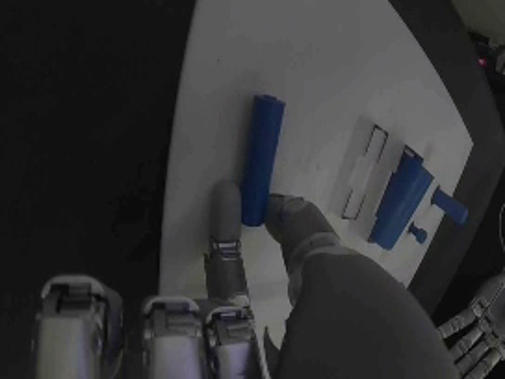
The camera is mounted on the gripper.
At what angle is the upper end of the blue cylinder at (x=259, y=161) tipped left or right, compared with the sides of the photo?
9 deg right

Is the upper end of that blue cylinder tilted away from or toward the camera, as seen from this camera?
toward the camera

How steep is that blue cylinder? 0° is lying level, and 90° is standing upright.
6 deg

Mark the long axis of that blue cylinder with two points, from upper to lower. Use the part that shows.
(x=270, y=95) and (x=250, y=226)

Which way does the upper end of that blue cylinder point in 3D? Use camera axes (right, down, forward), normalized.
(0.15, -0.88, -0.46)

